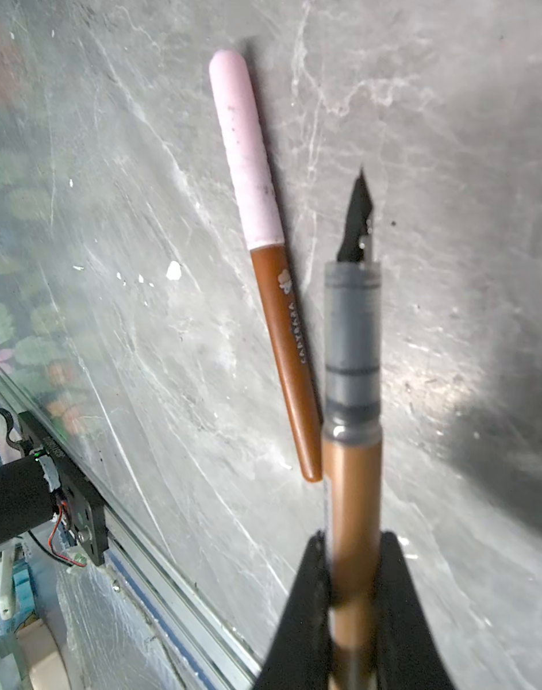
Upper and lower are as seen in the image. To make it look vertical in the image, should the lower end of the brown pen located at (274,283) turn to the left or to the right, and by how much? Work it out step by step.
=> Ends: lower (319,480); upper (223,50)
Result: Turn it 13 degrees left
